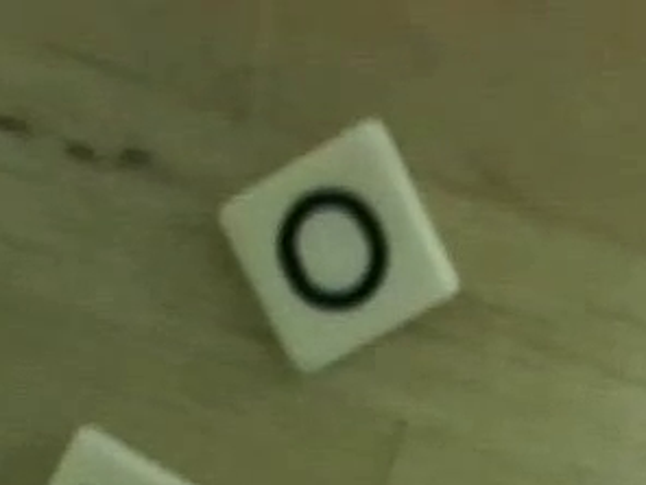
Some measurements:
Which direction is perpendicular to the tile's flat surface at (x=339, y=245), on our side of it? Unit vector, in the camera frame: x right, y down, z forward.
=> x=-0.13, y=-0.08, z=-0.99
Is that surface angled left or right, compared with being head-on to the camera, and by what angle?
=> 7° left.
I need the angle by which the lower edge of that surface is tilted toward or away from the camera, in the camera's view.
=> 5° toward.
